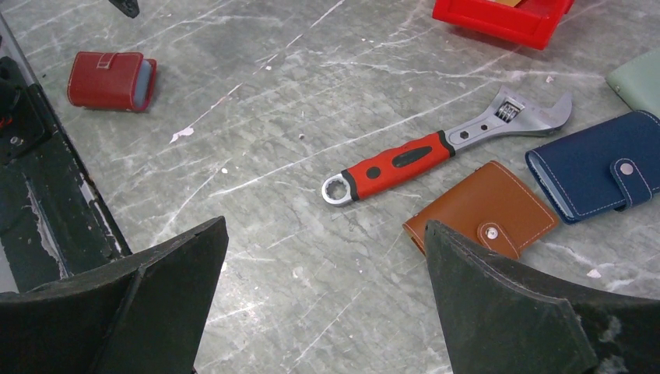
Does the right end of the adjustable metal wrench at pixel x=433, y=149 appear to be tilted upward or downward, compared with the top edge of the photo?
up
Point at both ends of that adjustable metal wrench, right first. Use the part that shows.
x=568, y=88 and x=324, y=199
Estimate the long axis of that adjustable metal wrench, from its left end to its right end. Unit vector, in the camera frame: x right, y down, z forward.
x=0.91, y=-0.41, z=-0.03
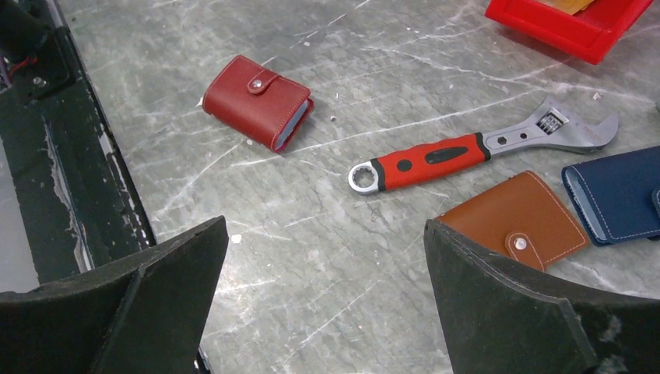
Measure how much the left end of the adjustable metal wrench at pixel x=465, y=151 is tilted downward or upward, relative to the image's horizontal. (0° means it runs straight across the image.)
16 degrees down
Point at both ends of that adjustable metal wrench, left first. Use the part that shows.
x=349, y=185 and x=615, y=108
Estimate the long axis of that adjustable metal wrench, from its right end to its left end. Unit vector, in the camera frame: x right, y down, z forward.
x=-0.96, y=0.28, z=0.04
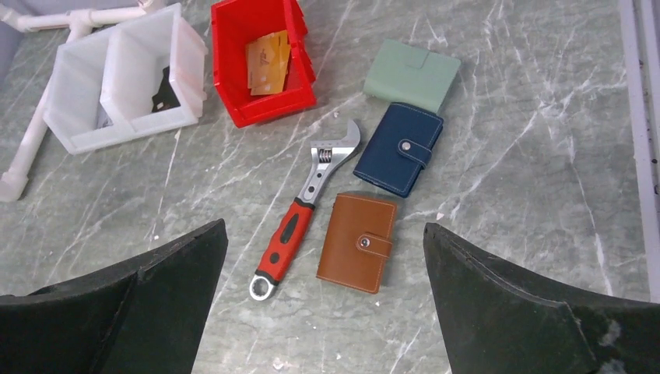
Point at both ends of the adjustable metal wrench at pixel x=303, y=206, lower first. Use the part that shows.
x=256, y=300 and x=348, y=118
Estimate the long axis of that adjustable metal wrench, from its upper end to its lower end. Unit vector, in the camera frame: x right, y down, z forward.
x=-0.44, y=0.89, z=-0.15
